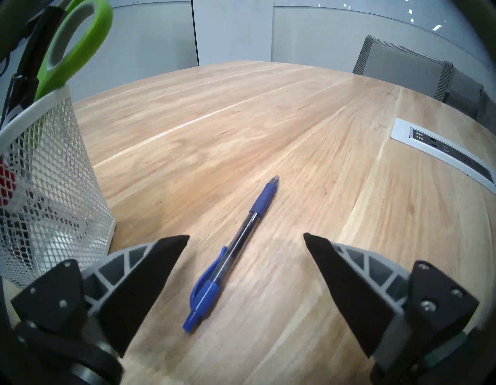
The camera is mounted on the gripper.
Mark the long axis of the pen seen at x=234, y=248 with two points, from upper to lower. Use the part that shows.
x=279, y=176 and x=182, y=328
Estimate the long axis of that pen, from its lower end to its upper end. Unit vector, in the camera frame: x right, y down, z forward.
x=0.46, y=-0.62, z=0.64
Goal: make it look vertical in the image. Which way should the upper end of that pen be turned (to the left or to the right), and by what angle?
Turn it to the left by 32°
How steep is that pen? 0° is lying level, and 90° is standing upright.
0°
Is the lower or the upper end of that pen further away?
The upper end
